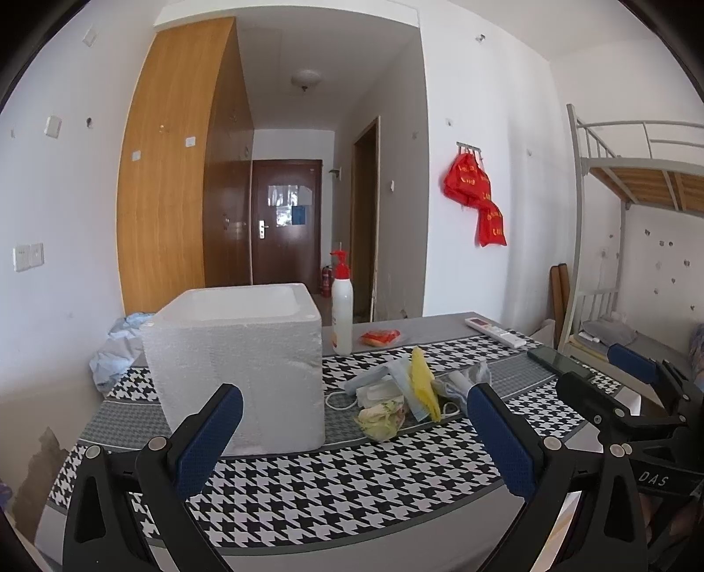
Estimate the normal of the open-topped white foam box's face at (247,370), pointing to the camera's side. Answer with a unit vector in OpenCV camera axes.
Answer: (0.30, 0.20, -0.93)
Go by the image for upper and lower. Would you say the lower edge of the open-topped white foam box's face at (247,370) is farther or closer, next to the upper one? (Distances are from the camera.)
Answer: farther
